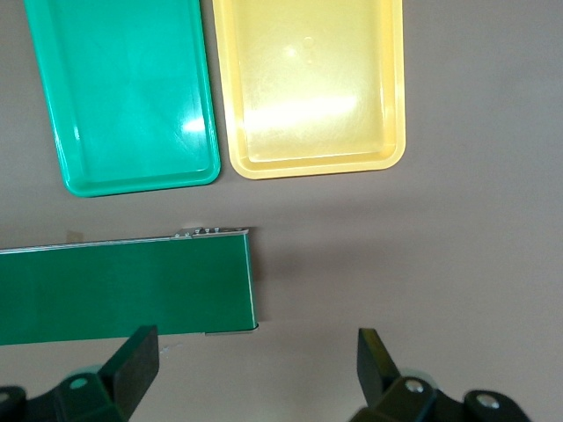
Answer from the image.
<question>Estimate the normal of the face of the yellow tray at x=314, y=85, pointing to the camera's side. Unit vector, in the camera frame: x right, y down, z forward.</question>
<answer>[-0.04, 0.17, -0.98]</answer>
